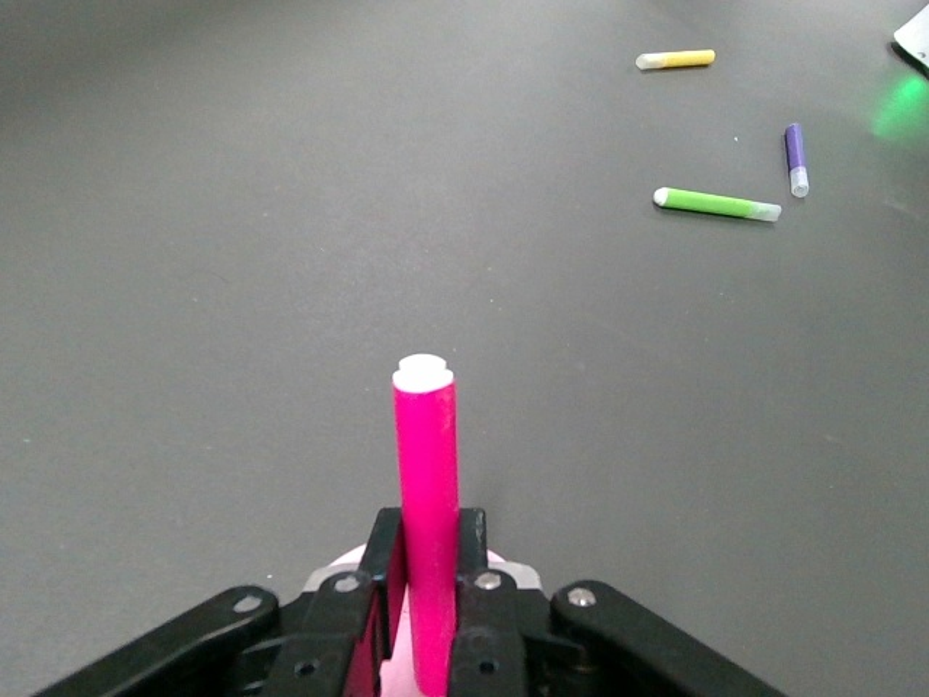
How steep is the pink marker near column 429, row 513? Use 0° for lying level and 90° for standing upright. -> 54 degrees.
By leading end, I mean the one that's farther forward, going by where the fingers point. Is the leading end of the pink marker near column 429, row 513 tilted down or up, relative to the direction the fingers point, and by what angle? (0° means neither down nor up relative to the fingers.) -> Down by 73 degrees.
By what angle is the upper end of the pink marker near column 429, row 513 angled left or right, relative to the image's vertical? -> Left by 2 degrees.
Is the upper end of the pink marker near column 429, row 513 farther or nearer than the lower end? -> Nearer.
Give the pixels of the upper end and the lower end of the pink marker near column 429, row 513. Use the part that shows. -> column 423, row 354 and column 437, row 696
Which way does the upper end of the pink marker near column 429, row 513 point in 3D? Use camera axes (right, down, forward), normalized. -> [-0.01, -0.93, -0.37]
